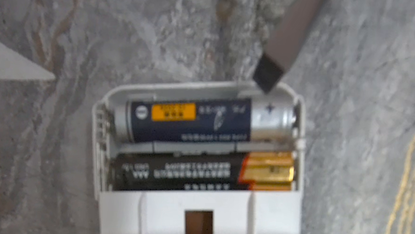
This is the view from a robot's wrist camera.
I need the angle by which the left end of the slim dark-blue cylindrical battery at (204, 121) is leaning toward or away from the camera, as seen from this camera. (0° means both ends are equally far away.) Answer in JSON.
{"direction": "none", "degrees": 0}
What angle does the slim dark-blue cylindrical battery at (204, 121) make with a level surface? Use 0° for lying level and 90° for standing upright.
2°
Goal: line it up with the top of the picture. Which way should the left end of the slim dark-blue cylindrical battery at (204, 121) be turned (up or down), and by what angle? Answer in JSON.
{"turn": "up", "degrees": 1}
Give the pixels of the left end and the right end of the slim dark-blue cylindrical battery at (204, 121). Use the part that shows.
(114, 123) and (295, 119)
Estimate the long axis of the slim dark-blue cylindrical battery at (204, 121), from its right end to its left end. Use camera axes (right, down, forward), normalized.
[-1.00, 0.01, 0.00]
